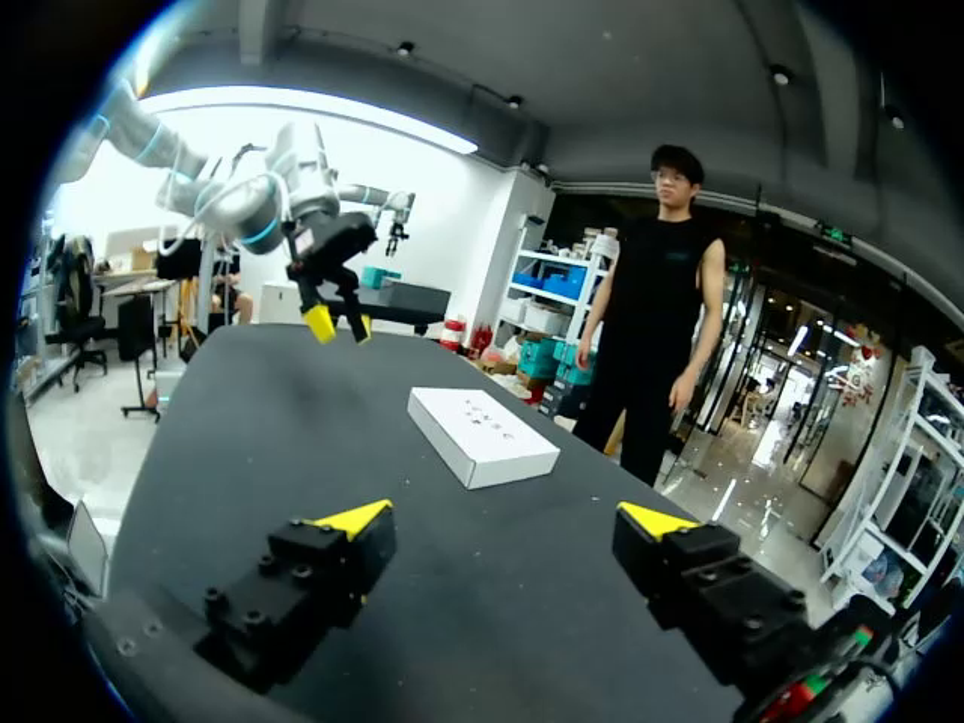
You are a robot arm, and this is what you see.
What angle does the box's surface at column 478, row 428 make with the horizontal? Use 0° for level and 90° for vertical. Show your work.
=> Normal (right, down, forward): [0.25, -0.93, -0.27]
Up: [0.26, -0.94, -0.23]
Result: 2 degrees
